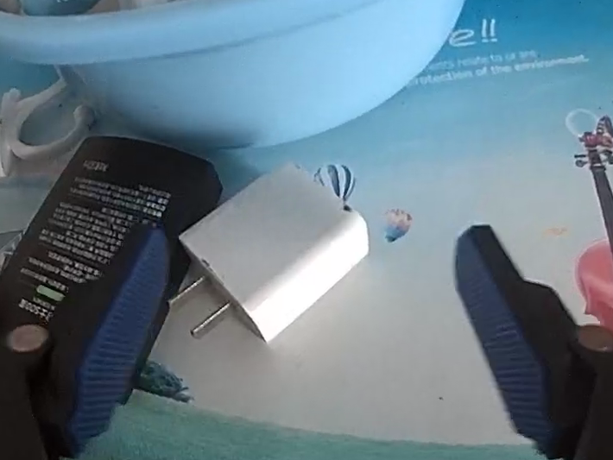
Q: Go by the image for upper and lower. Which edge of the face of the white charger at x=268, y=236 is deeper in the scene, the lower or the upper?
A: the upper edge
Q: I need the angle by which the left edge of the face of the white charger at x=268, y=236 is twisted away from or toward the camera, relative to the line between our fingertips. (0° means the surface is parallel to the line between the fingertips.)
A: away from the camera by 6 deg
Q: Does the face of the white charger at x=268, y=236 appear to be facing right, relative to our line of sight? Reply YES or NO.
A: NO
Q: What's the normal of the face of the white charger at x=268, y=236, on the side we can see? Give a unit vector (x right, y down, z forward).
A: (-0.11, -0.52, -0.85)
